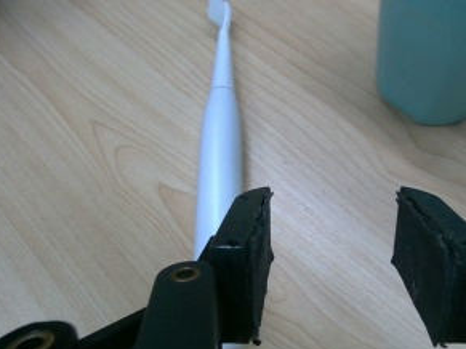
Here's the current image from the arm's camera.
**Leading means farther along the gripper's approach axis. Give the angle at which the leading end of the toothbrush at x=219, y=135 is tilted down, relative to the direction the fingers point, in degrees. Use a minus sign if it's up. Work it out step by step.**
Ends: upper x=227, y=1; lower x=212, y=258
Axis, lower to upper (right, down, forward): (0.04, -0.89, 0.46)
Fingers: (0.19, -0.26, 0.95)
Result: -48

